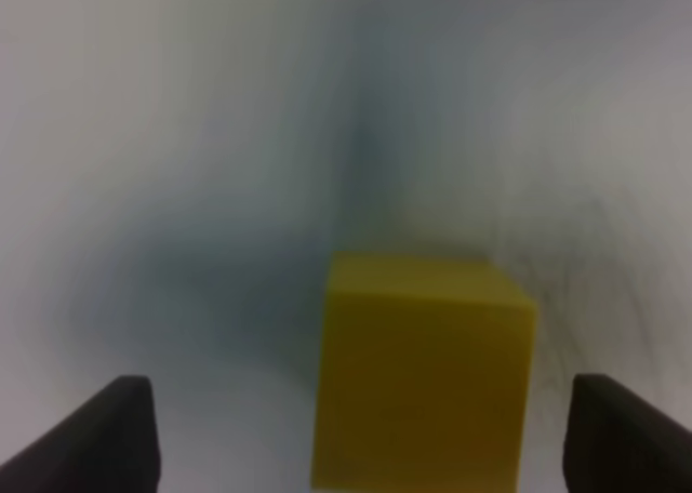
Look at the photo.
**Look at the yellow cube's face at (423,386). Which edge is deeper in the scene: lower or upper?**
the lower edge

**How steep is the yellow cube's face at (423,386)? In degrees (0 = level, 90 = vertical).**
1°

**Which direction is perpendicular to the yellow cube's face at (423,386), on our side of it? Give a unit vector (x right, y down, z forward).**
(-0.03, 0.16, -0.99)

